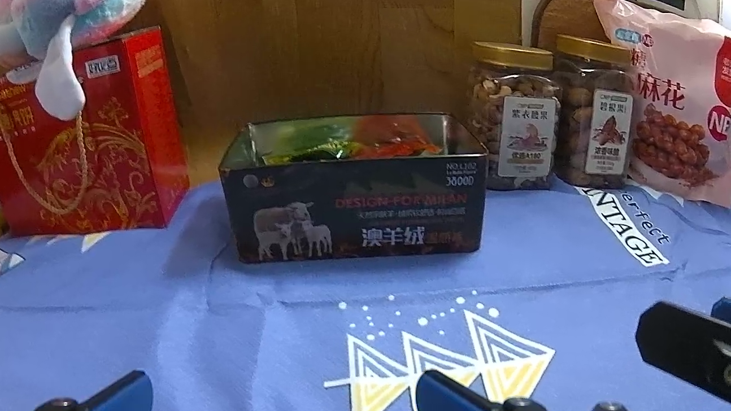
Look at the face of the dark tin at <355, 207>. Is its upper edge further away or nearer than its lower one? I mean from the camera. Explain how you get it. Normal (right, down, forward): [0.08, 0.45, -0.89]
Result: nearer
